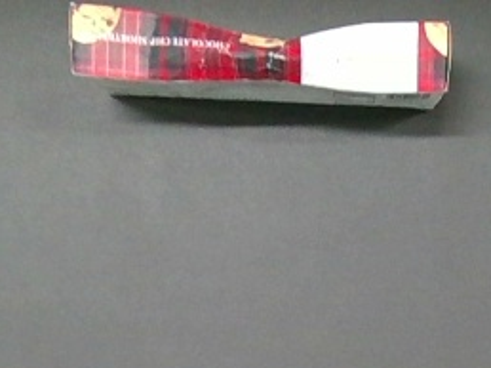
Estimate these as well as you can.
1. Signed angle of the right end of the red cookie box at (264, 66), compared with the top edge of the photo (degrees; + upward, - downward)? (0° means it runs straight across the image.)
-3
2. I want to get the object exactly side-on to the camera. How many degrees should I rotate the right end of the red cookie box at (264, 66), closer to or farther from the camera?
Turn it farther from the camera by 5°.
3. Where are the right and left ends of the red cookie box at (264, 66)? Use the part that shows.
(449, 76) and (69, 57)
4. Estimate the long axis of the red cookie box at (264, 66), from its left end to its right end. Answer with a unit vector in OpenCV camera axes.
[0.99, 0.02, -0.11]
